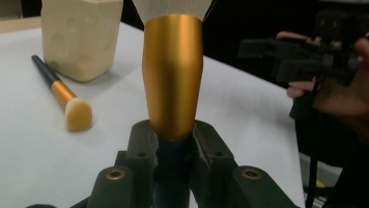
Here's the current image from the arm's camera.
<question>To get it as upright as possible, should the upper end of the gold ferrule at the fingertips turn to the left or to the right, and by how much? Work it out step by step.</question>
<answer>Ends: upper column 172, row 14; lower column 171, row 139
Axis, lower to upper (right, down, forward): [0.02, -0.97, -0.24]
Up: [0.33, -0.81, -0.49]
Result: Turn it right by 19 degrees</answer>
